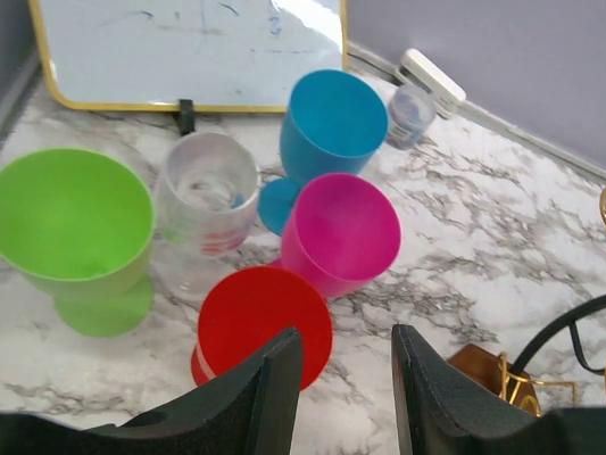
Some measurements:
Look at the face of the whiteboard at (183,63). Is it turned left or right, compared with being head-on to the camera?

Right.

